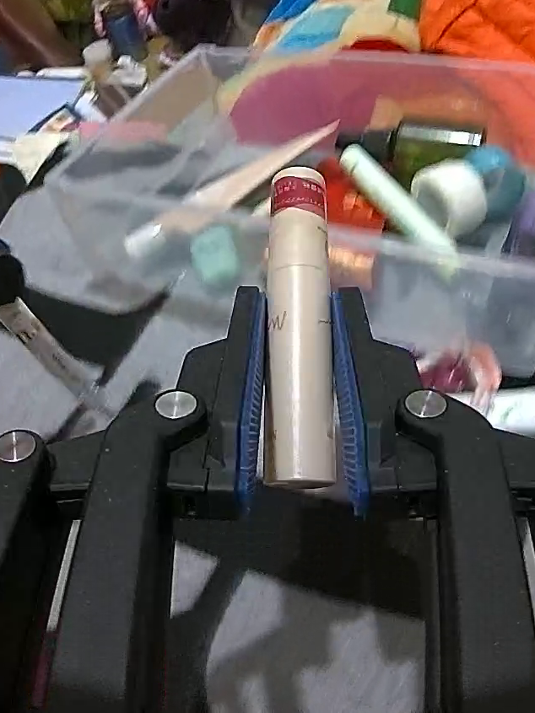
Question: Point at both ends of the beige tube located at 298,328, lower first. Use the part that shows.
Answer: 300,489 and 296,166

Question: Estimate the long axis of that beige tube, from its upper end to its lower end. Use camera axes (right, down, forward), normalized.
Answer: (-0.02, 0.90, -0.43)

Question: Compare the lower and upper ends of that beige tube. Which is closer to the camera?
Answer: the lower end

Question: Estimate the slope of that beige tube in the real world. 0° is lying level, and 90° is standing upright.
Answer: 9 degrees

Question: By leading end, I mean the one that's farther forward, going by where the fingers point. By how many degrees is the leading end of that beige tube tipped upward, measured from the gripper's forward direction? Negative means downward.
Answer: 30

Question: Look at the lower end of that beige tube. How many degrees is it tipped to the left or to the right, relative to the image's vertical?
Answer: 1 degree to the right

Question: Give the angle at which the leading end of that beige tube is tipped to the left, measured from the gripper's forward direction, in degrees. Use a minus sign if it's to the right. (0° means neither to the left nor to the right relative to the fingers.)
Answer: 0

